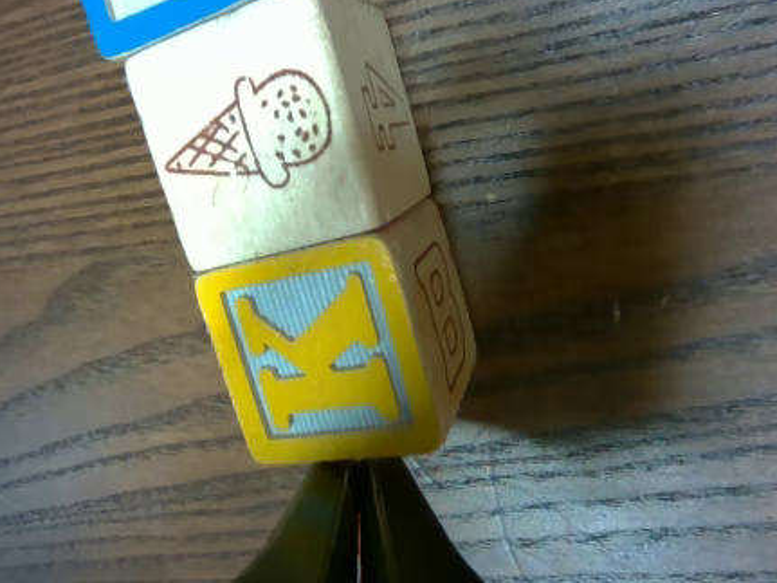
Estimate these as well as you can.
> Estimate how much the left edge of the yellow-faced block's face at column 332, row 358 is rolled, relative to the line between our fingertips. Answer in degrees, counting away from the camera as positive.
15
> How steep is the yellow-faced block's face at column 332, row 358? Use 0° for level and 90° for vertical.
4 degrees
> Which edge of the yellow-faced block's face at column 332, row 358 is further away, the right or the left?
Left
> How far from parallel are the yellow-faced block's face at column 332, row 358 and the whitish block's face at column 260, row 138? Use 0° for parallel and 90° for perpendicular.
2 degrees
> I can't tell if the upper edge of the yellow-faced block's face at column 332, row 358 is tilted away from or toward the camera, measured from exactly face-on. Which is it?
Toward
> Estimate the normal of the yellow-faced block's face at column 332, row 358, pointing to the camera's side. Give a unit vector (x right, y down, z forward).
[-0.22, 0.27, -0.94]
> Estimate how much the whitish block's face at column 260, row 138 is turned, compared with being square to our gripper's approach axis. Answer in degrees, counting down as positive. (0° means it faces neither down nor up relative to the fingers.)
-12
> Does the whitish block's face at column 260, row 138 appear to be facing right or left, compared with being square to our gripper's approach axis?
Left
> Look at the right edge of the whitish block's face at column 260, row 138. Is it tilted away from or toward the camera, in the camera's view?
Toward
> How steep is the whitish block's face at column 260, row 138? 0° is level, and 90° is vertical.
3 degrees
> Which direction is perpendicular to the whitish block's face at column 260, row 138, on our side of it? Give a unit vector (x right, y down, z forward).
[-0.25, 0.26, -0.93]
